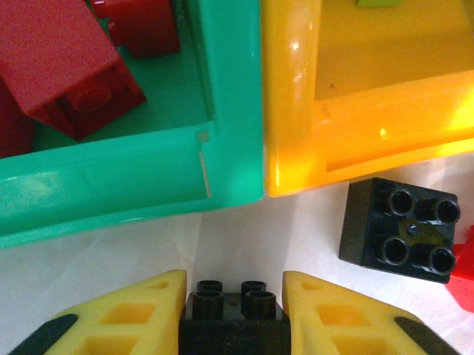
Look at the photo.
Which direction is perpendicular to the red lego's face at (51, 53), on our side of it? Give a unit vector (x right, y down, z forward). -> [0.11, -0.10, -0.99]
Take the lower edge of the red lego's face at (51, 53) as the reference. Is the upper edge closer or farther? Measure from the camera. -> Farther
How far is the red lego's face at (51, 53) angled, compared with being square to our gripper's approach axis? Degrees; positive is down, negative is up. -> -31
